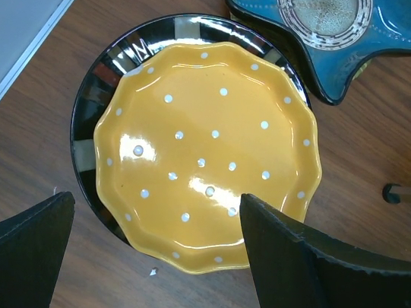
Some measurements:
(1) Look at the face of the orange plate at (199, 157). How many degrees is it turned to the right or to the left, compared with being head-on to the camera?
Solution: 12 degrees right
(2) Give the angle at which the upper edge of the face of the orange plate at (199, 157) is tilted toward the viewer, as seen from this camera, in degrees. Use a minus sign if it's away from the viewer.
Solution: -3
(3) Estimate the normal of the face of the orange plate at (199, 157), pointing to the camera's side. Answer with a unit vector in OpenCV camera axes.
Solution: [0.23, -0.06, -0.97]
